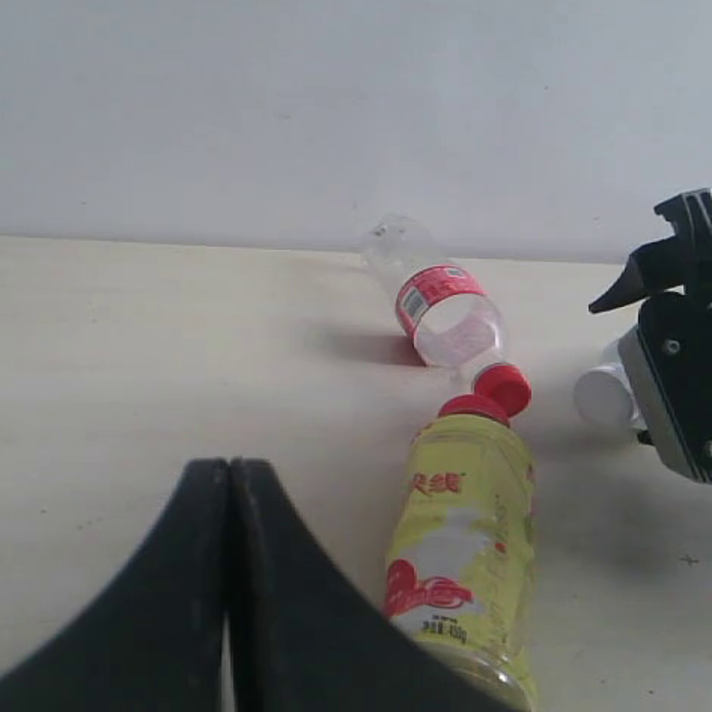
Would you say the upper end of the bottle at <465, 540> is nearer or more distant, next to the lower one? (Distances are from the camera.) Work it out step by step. Ends: upper <470, 395>; lower <460, 701>
Axis, lower to upper (right, down, forward): [0.15, -0.50, 0.85]
Result: more distant
